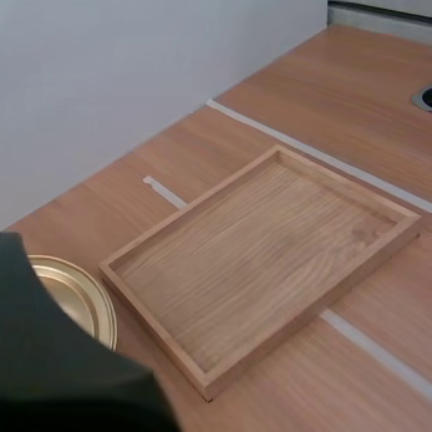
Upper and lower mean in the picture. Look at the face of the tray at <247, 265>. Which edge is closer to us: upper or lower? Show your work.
Normal (right, down, forward): [-0.07, -0.66, -0.75]
Result: Lower
